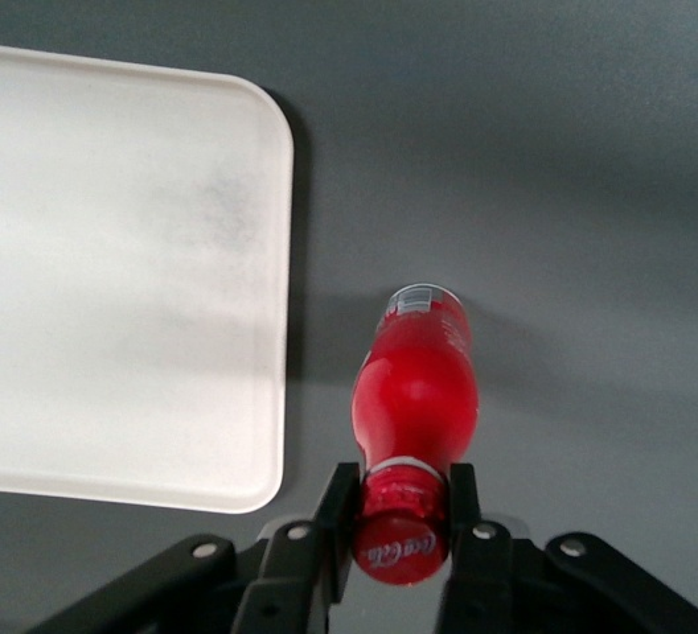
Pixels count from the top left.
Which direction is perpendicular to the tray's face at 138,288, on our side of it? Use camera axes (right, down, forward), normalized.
[-0.15, 0.29, -0.94]
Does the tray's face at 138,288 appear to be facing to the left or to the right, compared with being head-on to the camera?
Left.
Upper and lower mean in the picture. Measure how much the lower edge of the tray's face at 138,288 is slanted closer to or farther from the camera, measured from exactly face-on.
16 degrees farther.
